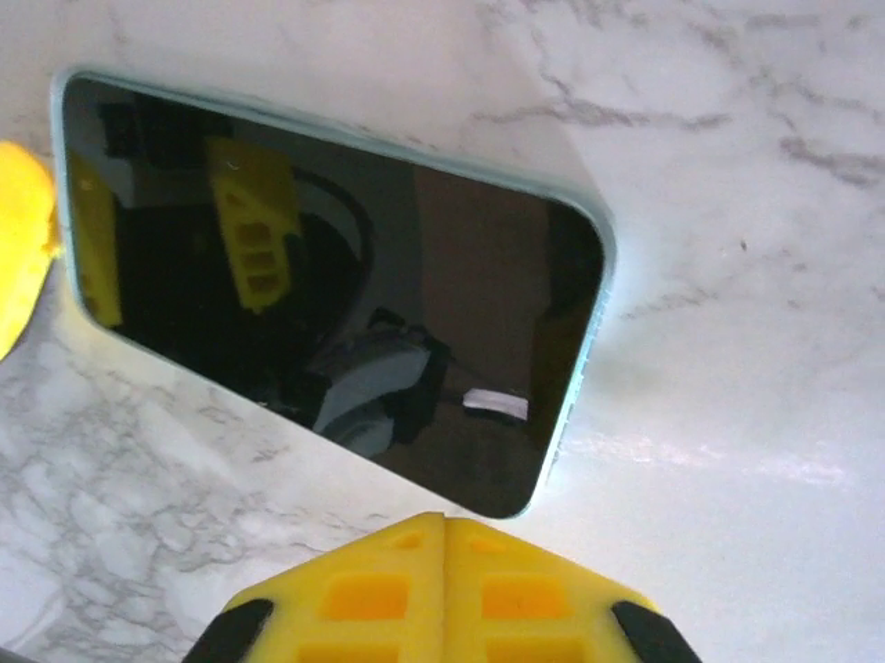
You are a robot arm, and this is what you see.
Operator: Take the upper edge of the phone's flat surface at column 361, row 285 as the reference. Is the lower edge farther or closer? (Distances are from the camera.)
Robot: Farther.
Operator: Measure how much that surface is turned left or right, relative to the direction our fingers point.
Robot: Left by 21°.
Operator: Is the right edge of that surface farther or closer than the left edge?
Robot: Closer.
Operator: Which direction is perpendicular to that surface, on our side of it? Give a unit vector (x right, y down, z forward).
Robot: [-0.36, 0.31, -0.88]
